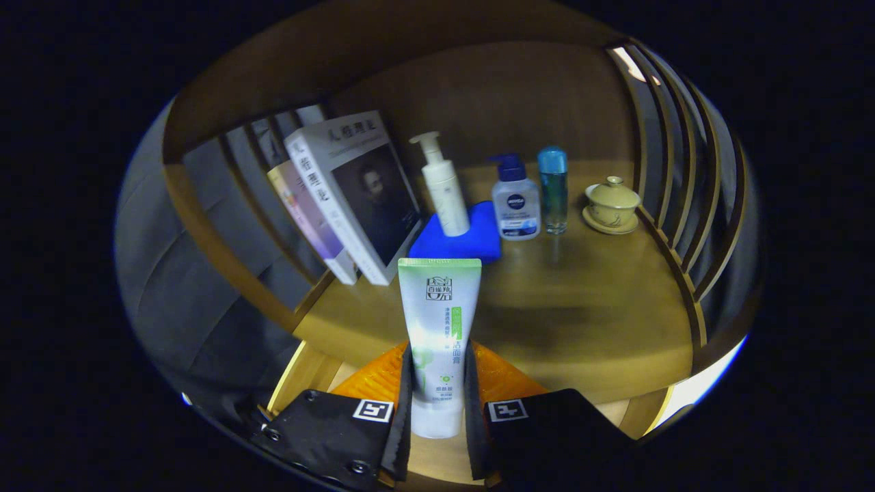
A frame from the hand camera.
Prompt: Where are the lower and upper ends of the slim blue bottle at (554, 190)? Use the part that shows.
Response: (554, 234) and (550, 146)

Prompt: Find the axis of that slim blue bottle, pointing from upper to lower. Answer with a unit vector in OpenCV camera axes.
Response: [0.30, 0.74, 0.60]

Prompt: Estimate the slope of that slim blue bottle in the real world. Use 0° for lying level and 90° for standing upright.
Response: 89°

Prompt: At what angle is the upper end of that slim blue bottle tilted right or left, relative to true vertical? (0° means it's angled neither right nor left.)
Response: Right by 1°

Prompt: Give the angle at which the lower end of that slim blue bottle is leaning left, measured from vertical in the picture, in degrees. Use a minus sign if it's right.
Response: -3

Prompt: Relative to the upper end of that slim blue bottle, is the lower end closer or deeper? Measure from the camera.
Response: Deeper

